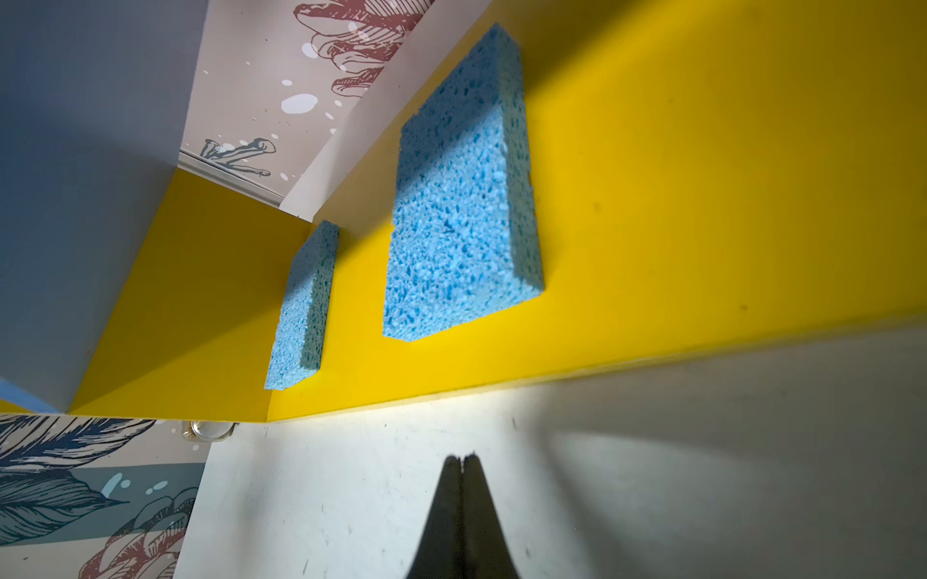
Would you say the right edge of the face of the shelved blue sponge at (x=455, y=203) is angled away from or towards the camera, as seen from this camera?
Towards the camera.
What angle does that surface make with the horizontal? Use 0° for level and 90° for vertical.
1 degree.
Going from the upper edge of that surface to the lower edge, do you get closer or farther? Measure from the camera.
Closer.
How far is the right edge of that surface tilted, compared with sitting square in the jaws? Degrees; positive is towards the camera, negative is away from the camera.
47
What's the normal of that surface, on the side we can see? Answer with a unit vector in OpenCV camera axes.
(-0.73, -0.27, -0.63)
